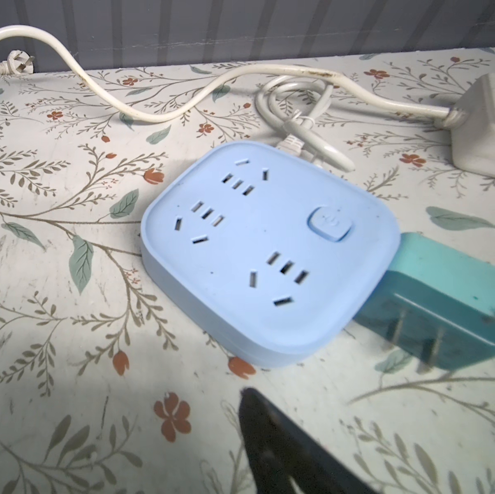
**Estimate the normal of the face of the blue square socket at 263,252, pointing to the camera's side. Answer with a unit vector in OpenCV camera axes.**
(0.28, -0.55, -0.79)

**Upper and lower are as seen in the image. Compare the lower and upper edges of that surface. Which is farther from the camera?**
the upper edge

